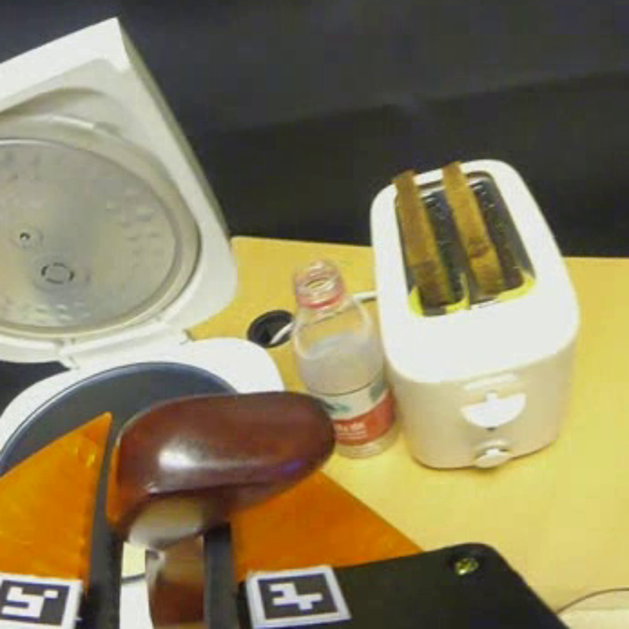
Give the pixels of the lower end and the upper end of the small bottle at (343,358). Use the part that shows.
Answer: (374,454) and (307,263)
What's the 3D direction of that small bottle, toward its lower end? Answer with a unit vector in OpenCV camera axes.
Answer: [0.27, 0.76, 0.59]
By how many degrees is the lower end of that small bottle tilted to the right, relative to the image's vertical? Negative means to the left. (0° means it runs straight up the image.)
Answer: 19
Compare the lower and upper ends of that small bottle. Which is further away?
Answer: lower
